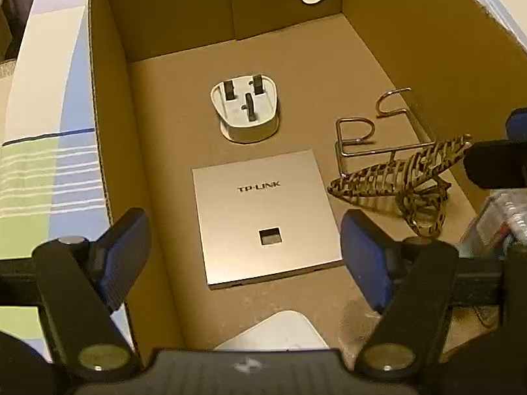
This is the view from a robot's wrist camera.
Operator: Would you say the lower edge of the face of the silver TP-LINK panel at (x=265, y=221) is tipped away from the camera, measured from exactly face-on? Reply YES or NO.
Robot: NO
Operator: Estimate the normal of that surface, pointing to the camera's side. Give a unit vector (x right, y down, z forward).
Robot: x=-0.02, y=-0.52, z=-0.86
